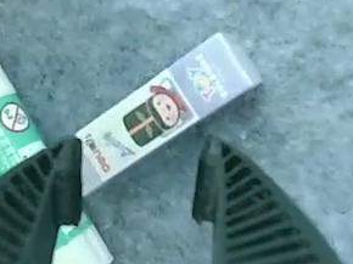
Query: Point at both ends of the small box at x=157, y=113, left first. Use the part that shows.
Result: x=70, y=174 and x=243, y=52
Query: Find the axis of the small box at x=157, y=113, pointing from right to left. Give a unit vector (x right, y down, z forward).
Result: [-0.78, 0.53, 0.34]
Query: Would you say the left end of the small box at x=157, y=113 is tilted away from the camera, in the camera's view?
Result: yes
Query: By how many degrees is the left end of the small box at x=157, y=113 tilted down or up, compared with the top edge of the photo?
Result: down by 35 degrees
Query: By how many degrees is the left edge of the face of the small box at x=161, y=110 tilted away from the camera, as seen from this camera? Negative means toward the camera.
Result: 21
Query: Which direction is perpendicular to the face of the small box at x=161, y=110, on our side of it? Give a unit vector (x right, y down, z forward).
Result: [-0.33, 0.11, -0.94]
